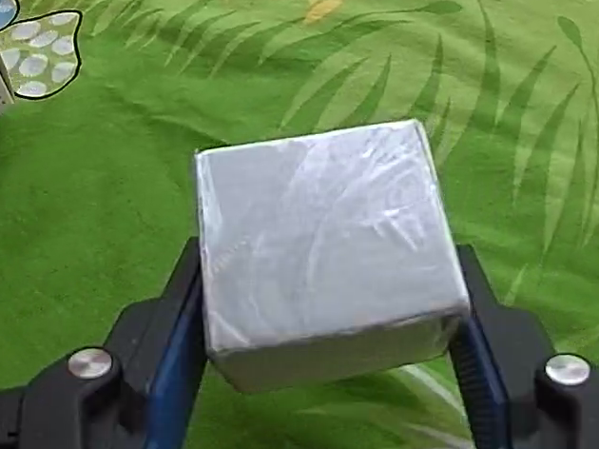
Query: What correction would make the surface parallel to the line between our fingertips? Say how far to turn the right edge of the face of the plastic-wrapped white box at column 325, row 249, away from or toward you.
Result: turn it away from me by 2°
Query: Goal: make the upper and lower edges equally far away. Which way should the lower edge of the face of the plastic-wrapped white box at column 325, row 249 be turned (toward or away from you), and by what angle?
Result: turn it away from me by 24°
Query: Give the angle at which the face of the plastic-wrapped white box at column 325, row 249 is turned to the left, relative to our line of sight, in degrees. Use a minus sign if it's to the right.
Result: 2
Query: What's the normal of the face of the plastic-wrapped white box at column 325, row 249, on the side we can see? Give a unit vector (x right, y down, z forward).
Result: [-0.07, -0.44, -0.89]
